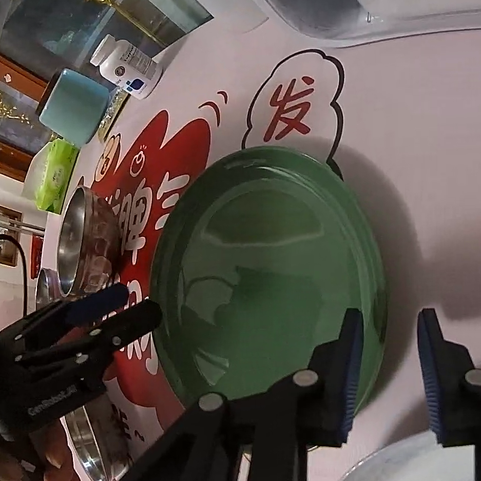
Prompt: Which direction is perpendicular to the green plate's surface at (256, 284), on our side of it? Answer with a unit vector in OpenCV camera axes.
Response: x=-0.67, y=-0.16, z=-0.72

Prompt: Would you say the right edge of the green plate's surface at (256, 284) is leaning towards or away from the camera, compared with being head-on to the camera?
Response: Towards

